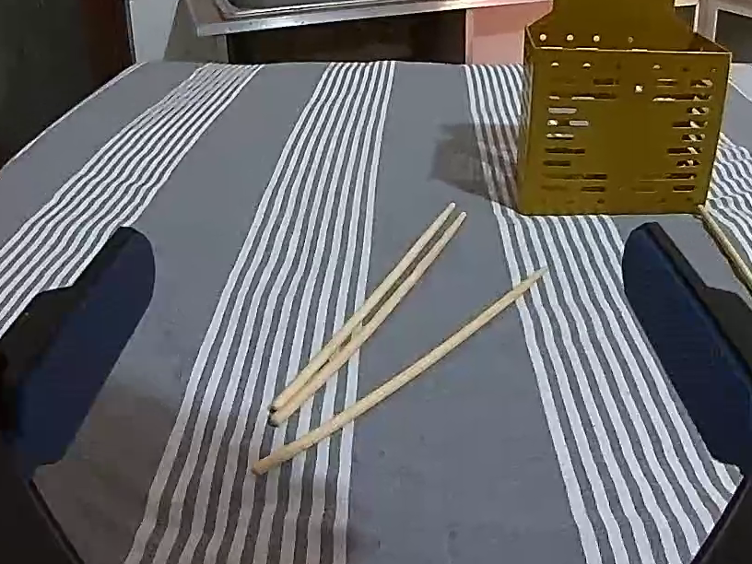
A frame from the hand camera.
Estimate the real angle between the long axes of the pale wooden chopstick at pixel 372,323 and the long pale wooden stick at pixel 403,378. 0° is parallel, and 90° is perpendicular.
16 degrees
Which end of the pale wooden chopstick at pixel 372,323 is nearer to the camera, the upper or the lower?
the lower end
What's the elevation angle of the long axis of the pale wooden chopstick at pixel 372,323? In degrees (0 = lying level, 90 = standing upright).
1 degree
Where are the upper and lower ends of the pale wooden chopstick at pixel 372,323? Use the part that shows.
467,214 and 274,425
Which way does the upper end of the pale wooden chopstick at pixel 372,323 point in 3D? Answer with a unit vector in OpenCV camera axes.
x=0.50, y=-0.53, z=0.68
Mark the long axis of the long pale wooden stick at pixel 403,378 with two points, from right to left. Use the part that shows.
544,269 and 253,472
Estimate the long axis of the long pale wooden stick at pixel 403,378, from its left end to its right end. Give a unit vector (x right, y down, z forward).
x=0.73, y=-0.42, z=0.54
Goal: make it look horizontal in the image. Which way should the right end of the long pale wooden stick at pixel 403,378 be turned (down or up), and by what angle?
turn it down by 35 degrees
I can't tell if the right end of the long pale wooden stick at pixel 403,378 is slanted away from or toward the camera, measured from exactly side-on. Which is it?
away from the camera
